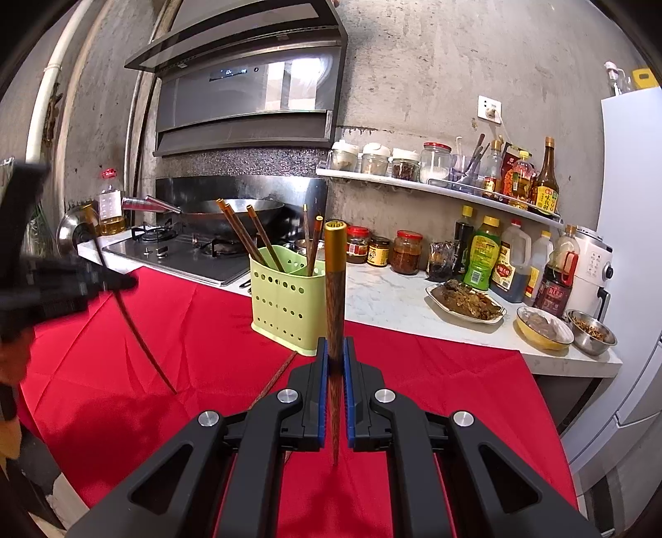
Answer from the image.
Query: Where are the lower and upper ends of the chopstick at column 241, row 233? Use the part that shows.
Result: column 265, row 268 and column 219, row 197
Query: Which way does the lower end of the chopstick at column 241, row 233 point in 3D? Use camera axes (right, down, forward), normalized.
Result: (0.26, 0.64, 0.72)
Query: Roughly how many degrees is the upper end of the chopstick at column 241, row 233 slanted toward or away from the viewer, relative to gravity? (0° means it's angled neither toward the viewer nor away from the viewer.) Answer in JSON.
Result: {"direction": "toward", "degrees": 21}
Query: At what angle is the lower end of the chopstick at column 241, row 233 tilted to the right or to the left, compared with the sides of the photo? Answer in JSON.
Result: {"direction": "right", "degrees": 33}
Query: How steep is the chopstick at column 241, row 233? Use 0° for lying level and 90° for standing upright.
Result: 55°.
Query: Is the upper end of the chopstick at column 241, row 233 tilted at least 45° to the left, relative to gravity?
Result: No.
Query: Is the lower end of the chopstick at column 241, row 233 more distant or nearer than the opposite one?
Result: More distant.
